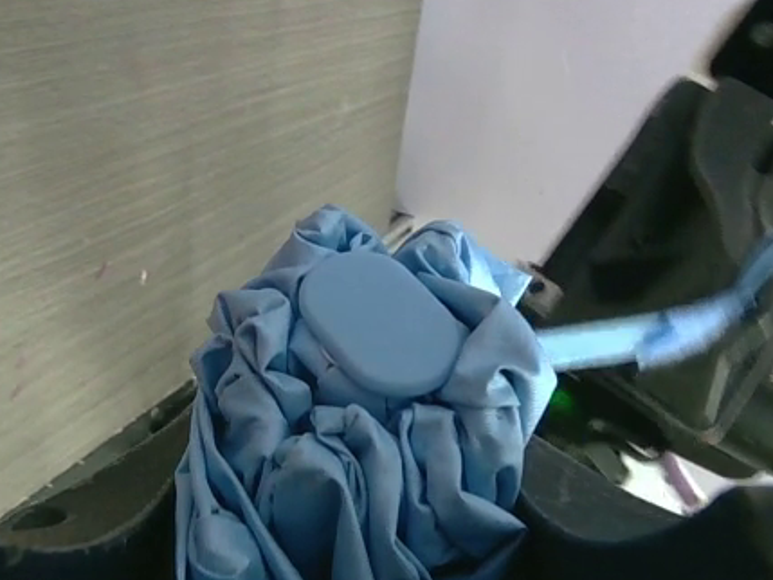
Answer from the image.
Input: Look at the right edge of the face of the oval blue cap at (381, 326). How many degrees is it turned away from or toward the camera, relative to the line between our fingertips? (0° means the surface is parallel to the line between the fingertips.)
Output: 3 deg away
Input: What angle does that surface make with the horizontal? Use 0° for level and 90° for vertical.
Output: 86 deg
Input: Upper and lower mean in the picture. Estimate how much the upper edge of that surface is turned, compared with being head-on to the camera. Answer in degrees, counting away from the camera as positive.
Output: 43
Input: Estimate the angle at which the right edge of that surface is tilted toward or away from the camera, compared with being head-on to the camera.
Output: 6 deg away
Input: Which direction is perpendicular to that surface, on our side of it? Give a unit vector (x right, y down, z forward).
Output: x=0.08, y=-0.72, z=-0.69
